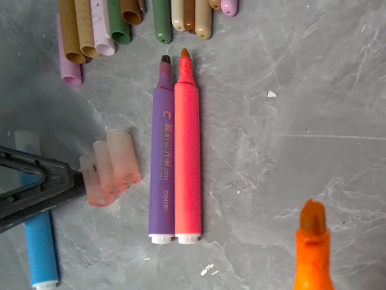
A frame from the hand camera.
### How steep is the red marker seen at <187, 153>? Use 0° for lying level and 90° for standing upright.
0 degrees

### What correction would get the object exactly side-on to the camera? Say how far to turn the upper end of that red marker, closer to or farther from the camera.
turn it closer to the camera by 19 degrees

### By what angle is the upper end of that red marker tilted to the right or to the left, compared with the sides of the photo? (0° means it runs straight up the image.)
0 degrees

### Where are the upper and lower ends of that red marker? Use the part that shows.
<187, 49> and <187, 244>

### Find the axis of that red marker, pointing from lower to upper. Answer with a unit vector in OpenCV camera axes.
(0.04, -0.94, 0.33)

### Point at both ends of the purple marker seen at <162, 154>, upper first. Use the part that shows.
<164, 54> and <161, 243>

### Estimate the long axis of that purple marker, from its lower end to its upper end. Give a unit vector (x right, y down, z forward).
(0.05, -0.95, 0.30)

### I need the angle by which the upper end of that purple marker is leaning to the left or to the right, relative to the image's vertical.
to the right by 1 degree

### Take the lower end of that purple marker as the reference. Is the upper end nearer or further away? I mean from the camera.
further away

